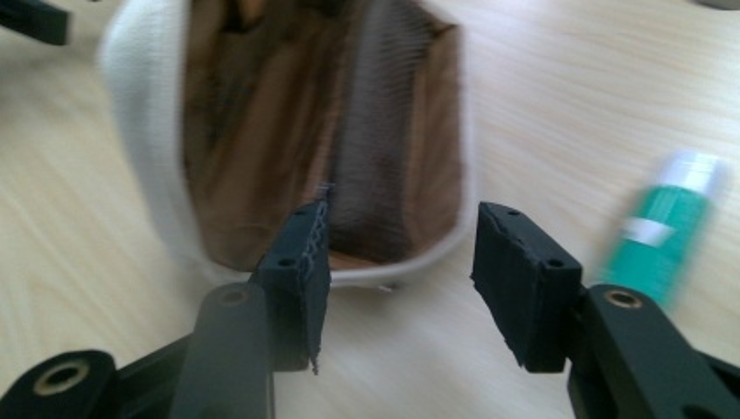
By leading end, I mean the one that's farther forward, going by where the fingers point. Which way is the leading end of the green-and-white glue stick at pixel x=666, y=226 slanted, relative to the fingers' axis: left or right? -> right
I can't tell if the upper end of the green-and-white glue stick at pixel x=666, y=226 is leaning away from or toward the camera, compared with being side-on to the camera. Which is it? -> away from the camera
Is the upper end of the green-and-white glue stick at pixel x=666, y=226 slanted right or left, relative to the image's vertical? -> right
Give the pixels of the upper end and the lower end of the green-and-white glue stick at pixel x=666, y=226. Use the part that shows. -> x=706, y=154 and x=628, y=293
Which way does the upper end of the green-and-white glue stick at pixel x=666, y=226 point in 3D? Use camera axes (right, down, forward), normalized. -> [0.67, -0.64, 0.38]
